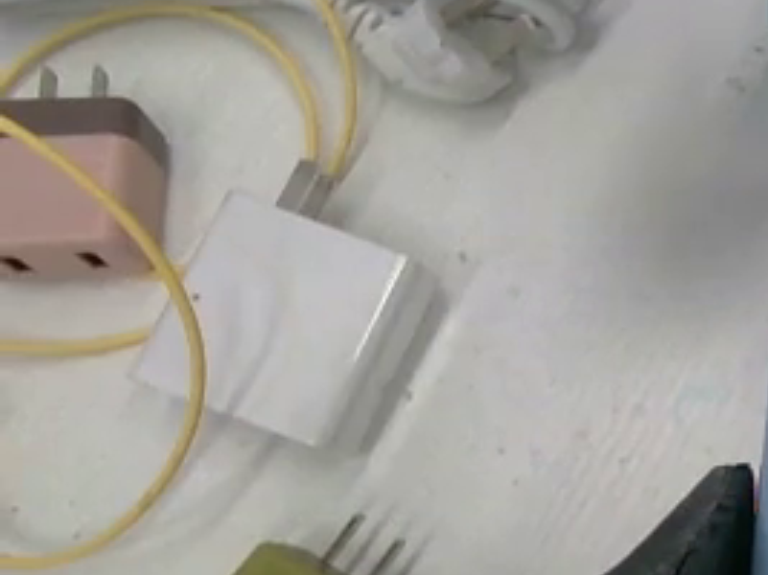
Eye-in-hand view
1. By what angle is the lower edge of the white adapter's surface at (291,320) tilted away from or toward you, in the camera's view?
toward by 15°
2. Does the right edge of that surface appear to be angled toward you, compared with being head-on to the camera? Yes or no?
yes
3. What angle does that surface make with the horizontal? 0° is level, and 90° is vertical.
3°
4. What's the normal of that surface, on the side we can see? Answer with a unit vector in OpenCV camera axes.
[-0.21, -0.28, -0.94]
